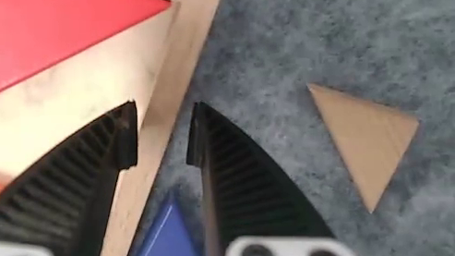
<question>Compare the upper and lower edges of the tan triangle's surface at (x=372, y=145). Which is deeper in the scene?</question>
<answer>lower</answer>
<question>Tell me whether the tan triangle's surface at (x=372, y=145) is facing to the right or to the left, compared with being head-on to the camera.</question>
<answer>right</answer>
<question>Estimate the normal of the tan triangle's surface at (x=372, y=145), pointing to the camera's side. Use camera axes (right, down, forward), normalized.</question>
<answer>x=0.11, y=0.45, z=-0.89</answer>
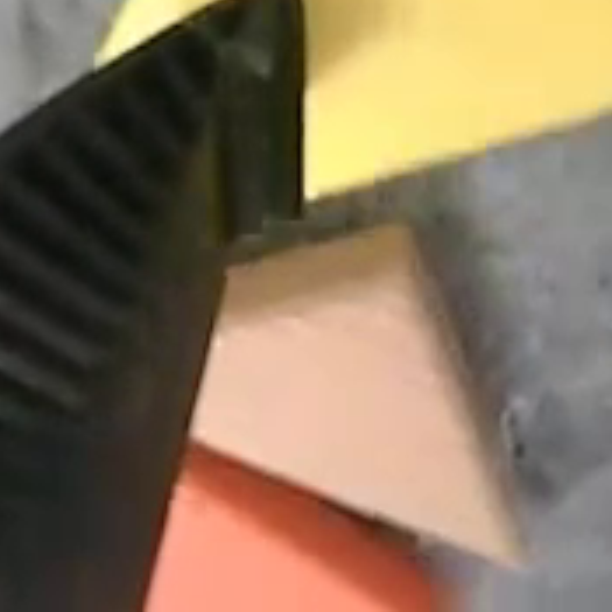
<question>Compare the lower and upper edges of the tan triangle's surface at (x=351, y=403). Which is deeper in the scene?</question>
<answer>lower</answer>
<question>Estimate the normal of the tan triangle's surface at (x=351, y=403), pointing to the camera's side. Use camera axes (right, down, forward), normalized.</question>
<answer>x=-0.06, y=0.68, z=-0.73</answer>
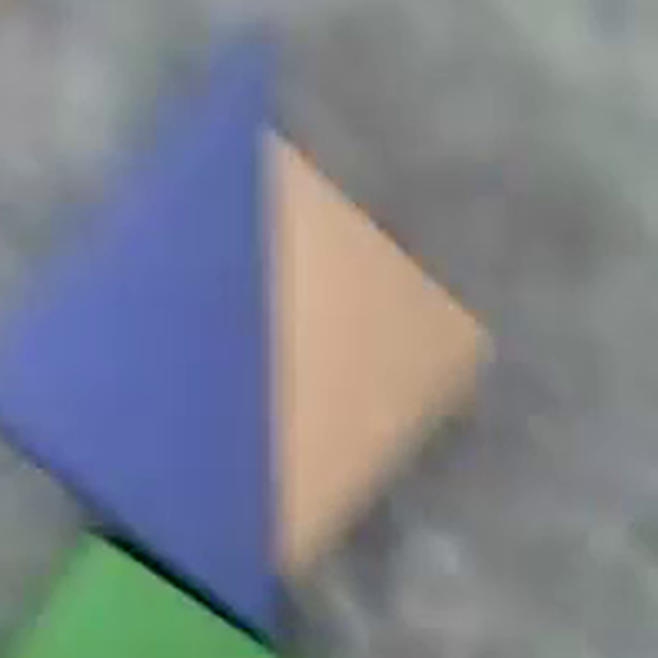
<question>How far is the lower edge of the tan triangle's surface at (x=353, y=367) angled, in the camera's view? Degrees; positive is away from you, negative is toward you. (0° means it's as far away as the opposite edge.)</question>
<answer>-3</answer>
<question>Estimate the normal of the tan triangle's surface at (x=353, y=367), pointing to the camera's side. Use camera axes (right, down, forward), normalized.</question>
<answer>x=0.51, y=-0.07, z=-0.86</answer>
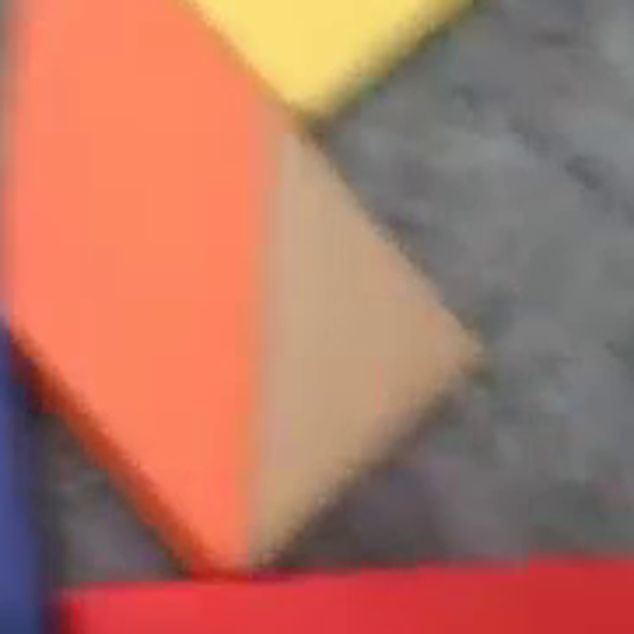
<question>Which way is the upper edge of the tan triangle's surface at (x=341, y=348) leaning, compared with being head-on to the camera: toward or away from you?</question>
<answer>away</answer>
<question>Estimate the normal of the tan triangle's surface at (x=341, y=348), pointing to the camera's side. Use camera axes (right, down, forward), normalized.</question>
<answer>x=0.41, y=-0.26, z=-0.87</answer>
